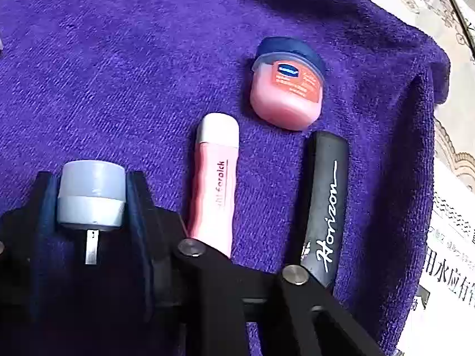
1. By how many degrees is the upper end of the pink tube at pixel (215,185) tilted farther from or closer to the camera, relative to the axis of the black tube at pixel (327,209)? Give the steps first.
Ends: upper (219,113); lower (207,256)
Axis, lower to upper (right, down, forward): (0.03, -0.96, 0.29)
Other ends: upper (330,130); lower (317,287)
Other axis, lower to upper: (0.13, -0.92, 0.36)
Result: Closer by 4 deg.
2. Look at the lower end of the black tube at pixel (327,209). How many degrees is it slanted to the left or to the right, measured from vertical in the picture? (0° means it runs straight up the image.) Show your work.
Ends: lower (317,287); upper (330,130)
Result: Left by 5 deg.
